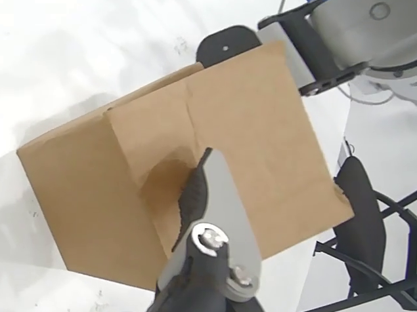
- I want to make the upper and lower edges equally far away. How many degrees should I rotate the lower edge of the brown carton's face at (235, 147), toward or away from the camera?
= Turn it 3 deg toward the camera
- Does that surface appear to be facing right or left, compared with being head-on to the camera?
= Right
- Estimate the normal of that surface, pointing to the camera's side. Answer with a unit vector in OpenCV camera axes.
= (0.54, 0.06, -0.84)
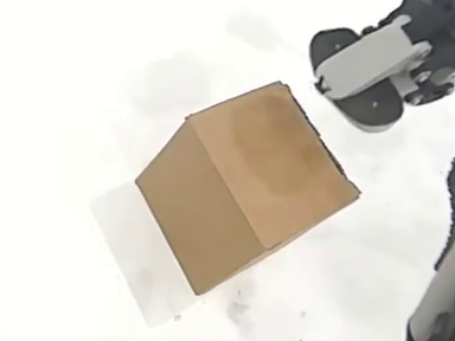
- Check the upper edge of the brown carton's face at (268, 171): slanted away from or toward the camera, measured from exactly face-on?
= Away from the camera
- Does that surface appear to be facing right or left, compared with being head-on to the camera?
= Right
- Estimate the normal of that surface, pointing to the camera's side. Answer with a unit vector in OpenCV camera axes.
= (0.42, -0.34, -0.84)
